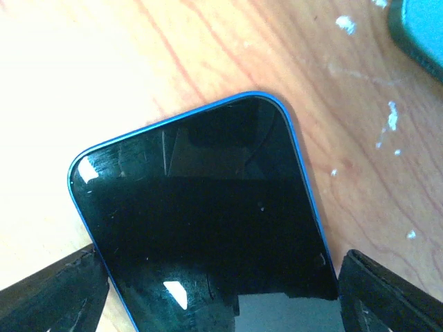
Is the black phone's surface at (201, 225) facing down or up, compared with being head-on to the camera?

down

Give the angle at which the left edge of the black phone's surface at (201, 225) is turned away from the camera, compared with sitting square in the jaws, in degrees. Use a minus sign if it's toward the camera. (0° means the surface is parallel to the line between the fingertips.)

-2

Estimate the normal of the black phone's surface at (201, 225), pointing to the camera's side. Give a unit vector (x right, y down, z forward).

x=0.02, y=0.21, z=-0.98

